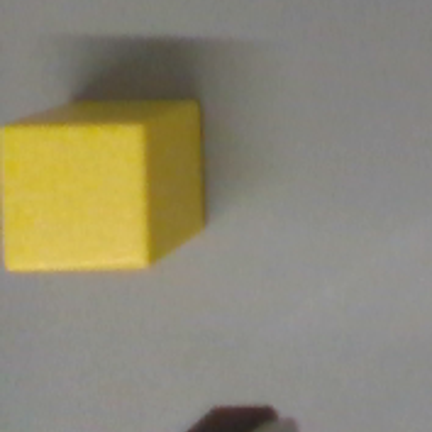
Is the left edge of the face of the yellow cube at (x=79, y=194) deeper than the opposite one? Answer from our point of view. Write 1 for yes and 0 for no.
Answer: 1
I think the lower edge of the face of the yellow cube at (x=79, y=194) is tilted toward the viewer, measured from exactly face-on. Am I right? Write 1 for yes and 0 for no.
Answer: 0
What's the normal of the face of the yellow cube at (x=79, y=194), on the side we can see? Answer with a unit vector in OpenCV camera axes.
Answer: (-0.28, 0.23, -0.93)
